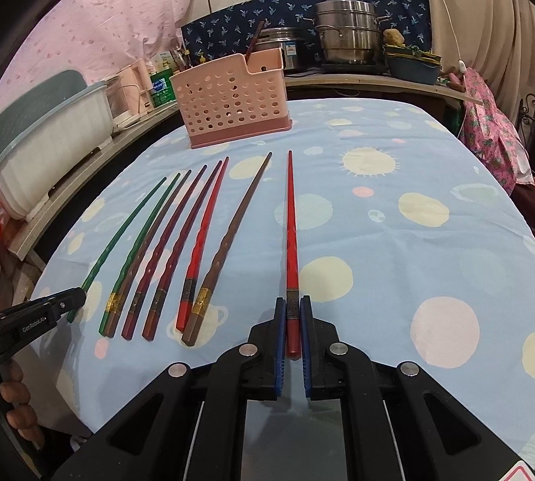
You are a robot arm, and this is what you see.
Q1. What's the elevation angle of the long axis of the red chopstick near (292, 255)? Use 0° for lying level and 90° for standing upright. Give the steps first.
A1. Ends: upper (290, 150); lower (294, 359)
Axis, lower to upper (right, down, forward): x=0.06, y=-0.68, z=0.73
Up: x=-0.22, y=-0.68, z=-0.70
Result: 3 deg

